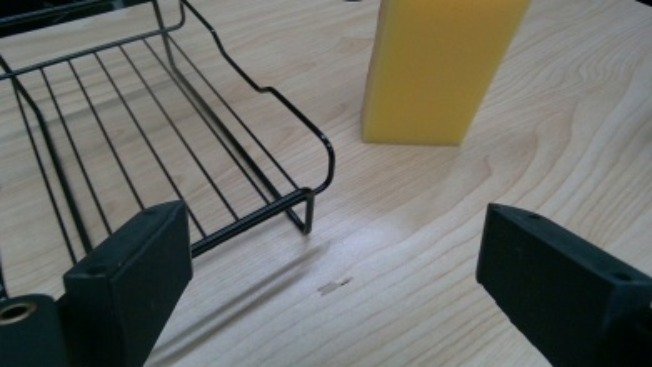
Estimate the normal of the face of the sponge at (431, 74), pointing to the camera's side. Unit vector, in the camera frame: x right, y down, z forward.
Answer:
(0.02, 0.77, -0.64)
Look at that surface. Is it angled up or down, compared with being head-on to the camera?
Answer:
Down
